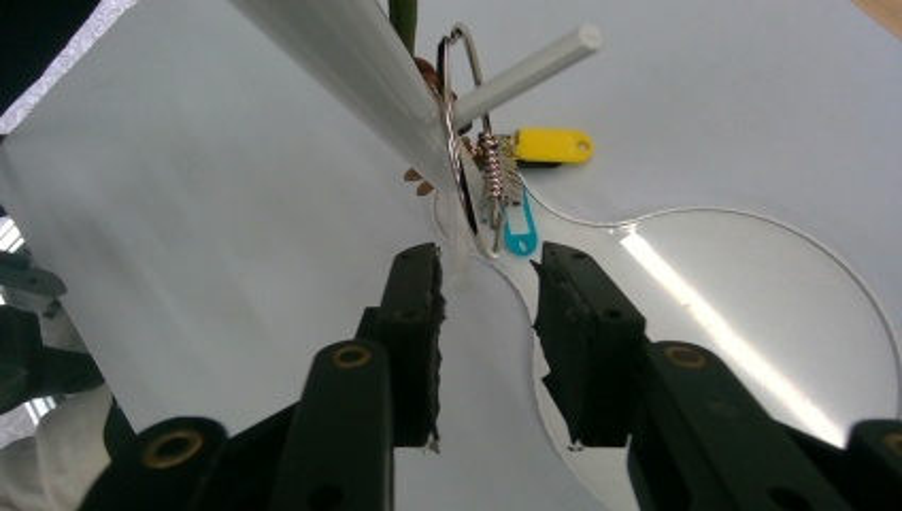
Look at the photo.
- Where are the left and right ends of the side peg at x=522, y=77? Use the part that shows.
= x=452, y=118 and x=600, y=32
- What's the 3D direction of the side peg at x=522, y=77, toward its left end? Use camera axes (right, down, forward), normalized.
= [-0.67, 0.18, 0.71]
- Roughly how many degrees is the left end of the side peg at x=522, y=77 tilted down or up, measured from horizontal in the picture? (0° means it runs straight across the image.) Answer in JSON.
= {"direction": "down", "degrees": 30}
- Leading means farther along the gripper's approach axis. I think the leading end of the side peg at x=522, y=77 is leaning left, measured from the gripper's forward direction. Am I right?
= Yep.
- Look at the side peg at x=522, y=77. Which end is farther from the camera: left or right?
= The left end.
